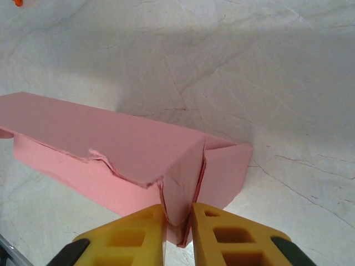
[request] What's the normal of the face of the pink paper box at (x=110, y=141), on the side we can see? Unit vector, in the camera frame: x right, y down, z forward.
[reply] [-0.06, -0.88, -0.46]
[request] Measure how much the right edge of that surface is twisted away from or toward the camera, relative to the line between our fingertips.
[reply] toward by 3°
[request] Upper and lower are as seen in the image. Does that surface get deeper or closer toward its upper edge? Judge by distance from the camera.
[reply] deeper
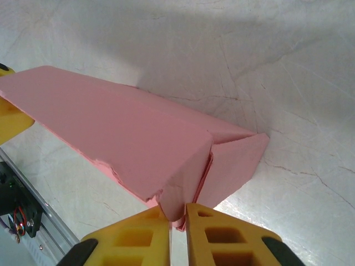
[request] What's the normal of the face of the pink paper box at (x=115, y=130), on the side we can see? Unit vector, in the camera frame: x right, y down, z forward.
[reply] [-0.02, -0.81, -0.59]
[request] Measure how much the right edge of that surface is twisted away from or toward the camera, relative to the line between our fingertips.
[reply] 0°
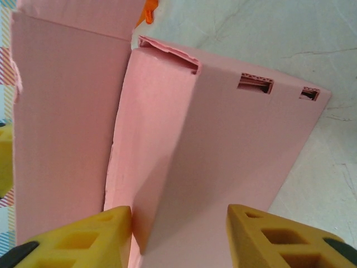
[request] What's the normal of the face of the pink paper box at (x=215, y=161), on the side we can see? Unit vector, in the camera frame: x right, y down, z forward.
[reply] [0.58, 0.44, -0.69]
